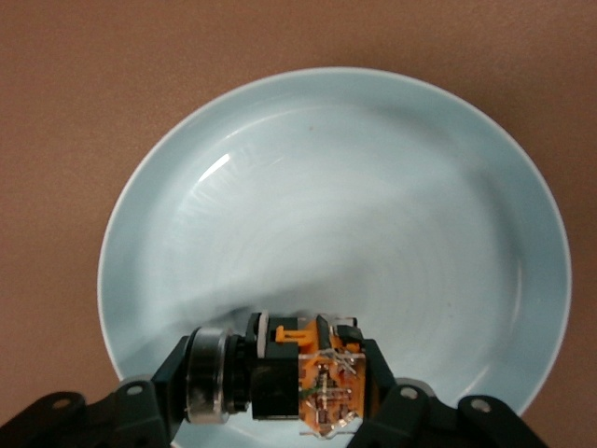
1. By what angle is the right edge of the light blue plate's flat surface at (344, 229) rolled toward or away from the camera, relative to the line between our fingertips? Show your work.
Normal (right, down, forward): (-0.02, 0.25, -0.97)
Line between the fingertips: (1.00, -0.02, -0.01)
Result: 1° toward
